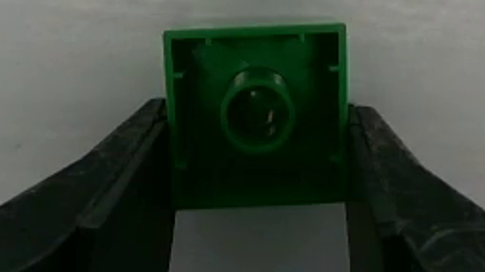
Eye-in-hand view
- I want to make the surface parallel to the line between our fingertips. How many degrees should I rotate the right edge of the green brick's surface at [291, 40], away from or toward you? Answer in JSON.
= {"turn": "toward", "degrees": 2}
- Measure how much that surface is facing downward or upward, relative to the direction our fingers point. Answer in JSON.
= {"direction": "up", "degrees": 43}
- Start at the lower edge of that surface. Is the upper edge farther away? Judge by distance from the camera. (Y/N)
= N
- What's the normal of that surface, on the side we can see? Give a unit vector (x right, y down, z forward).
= x=-0.03, y=0.26, z=-0.96
